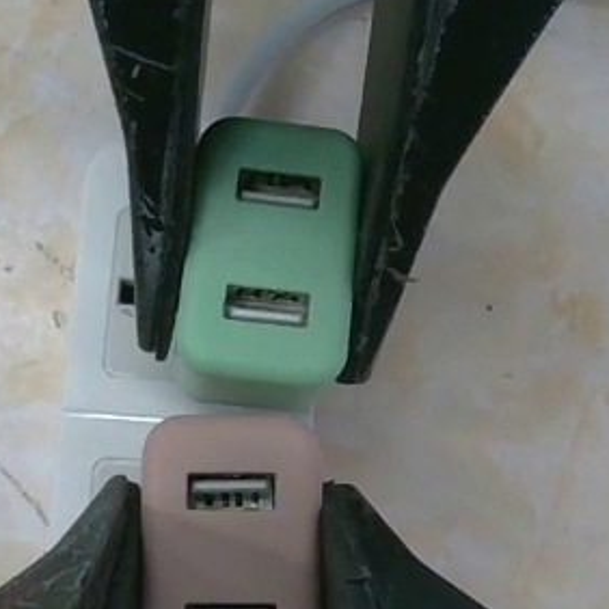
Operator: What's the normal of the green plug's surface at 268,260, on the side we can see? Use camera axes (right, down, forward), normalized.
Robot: x=0.12, y=-0.18, z=-0.98
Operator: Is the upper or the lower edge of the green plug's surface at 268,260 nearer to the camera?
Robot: lower
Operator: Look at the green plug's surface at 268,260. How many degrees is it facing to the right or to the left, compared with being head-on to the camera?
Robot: 5 degrees right
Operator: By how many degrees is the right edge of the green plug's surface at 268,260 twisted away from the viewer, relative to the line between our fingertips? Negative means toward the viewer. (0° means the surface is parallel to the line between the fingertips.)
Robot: 4
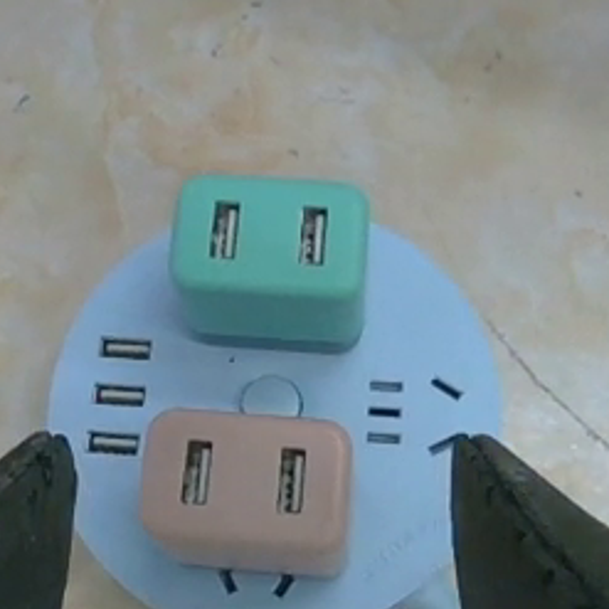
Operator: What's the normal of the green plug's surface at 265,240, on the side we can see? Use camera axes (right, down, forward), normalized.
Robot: x=-0.02, y=-0.28, z=-0.96
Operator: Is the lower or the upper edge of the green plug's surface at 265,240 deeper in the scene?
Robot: upper
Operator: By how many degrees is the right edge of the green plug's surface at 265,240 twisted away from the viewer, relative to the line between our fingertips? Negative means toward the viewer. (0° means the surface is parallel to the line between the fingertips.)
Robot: -3
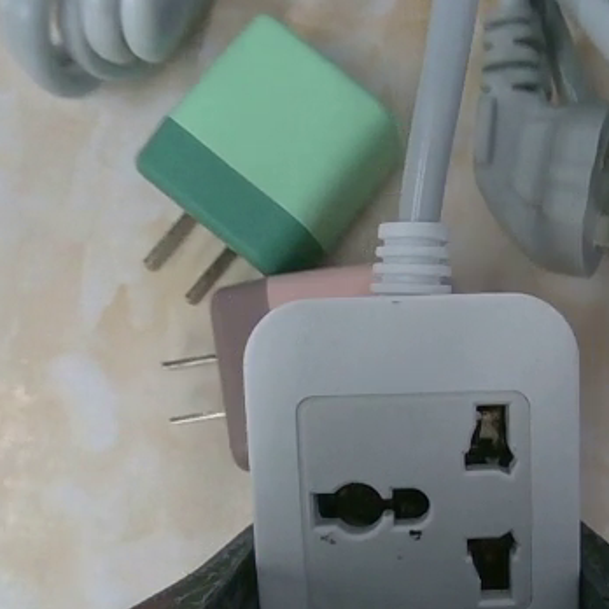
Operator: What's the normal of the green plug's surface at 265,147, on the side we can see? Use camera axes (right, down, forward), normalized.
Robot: x=-0.18, y=-0.18, z=-0.97
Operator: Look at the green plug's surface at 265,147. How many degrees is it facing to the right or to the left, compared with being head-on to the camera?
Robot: 14 degrees left
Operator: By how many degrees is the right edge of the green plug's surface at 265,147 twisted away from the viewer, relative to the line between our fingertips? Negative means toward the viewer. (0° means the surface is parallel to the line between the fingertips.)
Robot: 0
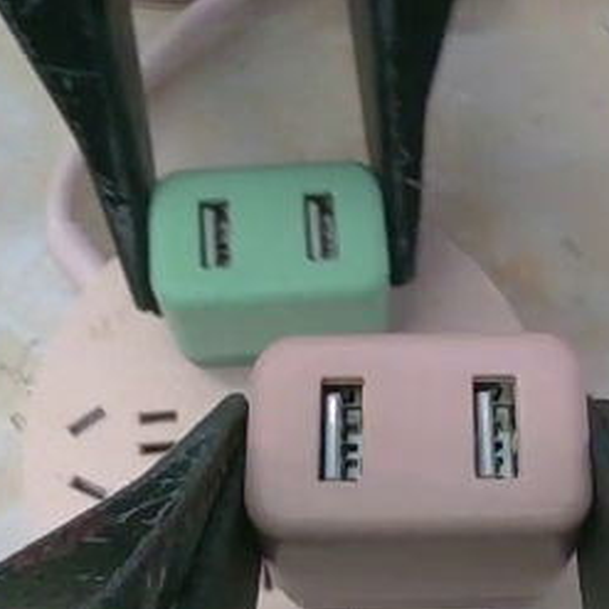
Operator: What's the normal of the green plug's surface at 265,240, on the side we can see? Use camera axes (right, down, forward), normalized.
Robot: x=-0.03, y=-0.26, z=-0.96
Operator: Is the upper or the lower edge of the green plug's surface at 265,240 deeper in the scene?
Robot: upper
